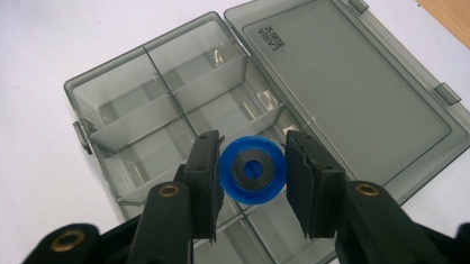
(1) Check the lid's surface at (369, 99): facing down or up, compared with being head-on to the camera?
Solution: Up
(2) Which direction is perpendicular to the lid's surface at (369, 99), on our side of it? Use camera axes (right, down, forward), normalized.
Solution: (0.02, -0.31, -0.95)
